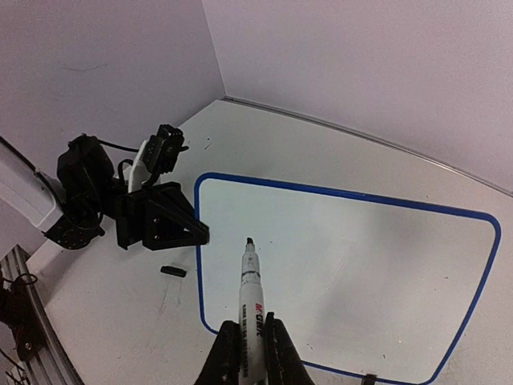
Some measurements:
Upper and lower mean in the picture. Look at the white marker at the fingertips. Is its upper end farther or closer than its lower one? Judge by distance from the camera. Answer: farther
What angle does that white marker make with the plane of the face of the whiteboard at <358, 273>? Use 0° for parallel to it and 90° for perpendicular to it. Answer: 60°
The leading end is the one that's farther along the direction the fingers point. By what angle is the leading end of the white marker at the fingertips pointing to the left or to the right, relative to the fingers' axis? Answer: 2° to the left
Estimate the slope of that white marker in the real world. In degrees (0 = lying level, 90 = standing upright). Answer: 23°
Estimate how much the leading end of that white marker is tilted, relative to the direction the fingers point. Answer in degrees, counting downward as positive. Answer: 4
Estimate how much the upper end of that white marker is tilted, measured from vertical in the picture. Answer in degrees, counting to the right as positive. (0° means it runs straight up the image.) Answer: -3
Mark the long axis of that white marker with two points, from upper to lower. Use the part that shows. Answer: <249, 238> and <255, 384>
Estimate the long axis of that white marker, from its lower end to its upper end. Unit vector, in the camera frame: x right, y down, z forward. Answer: x=-0.05, y=-0.38, z=0.92
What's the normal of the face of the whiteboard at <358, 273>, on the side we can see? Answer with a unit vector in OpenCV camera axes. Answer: x=-0.44, y=0.23, z=-0.87
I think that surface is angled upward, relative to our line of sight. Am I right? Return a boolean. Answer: false
